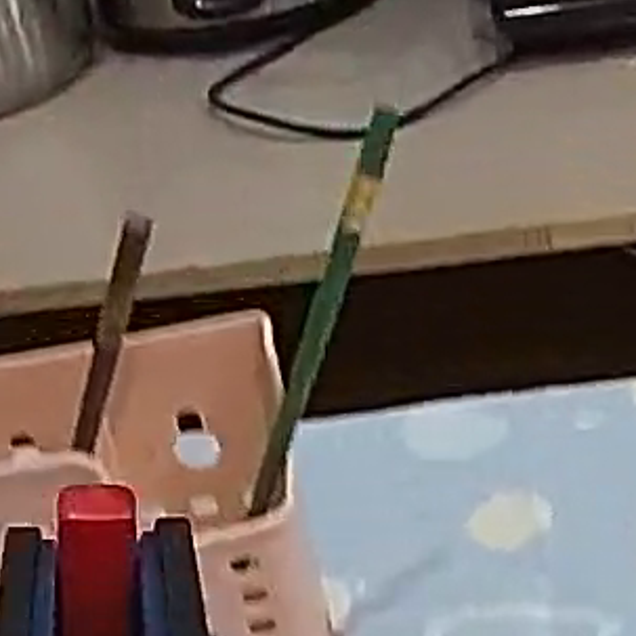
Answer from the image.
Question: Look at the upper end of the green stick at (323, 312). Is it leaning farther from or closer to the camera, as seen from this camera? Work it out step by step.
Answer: Ends: upper (388, 106); lower (254, 517)
Axis, lower to upper (right, down, forward): (0.30, -0.92, -0.27)
Result: Closer

